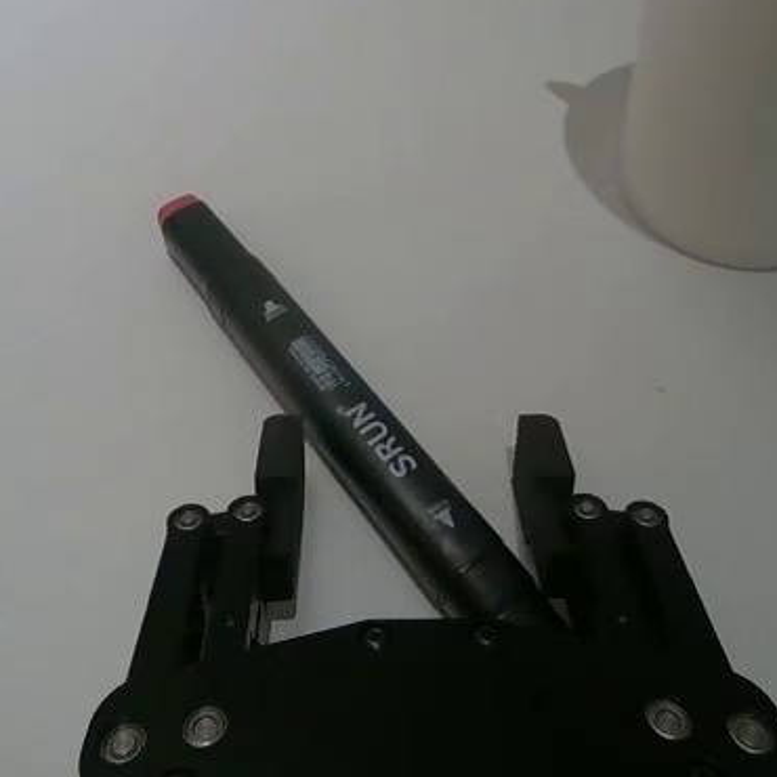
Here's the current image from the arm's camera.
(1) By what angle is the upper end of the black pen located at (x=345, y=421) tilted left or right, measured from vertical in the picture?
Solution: Left by 39 degrees.
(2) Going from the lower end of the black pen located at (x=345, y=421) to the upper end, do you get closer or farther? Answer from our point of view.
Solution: Farther.
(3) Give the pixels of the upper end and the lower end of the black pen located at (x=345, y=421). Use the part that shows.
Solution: (x=170, y=201) and (x=533, y=654)
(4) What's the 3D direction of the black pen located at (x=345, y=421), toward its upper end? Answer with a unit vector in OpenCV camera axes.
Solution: (-0.59, -0.68, 0.42)
